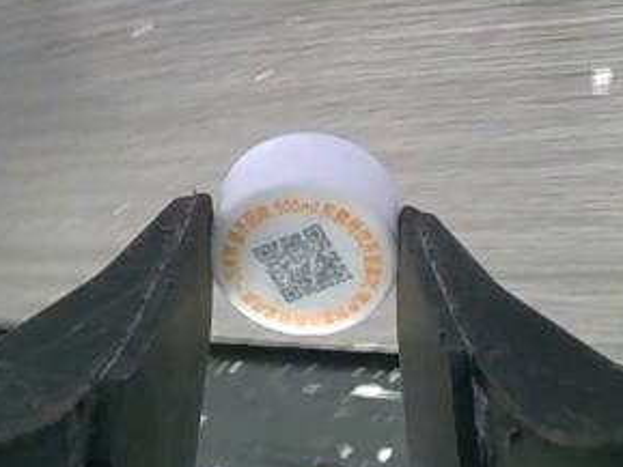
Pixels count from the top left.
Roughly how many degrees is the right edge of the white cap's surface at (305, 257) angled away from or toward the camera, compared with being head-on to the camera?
Toward the camera by 6°.
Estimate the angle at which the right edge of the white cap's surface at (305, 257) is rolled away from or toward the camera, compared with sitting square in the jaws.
Toward the camera by 4°.
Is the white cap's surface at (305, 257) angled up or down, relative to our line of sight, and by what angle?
Down by 31°.
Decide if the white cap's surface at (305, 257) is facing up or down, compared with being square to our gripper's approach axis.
Up.
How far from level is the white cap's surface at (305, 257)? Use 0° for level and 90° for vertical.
21°.
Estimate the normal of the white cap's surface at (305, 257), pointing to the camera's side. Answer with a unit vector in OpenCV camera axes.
[-0.09, 0.49, -0.87]
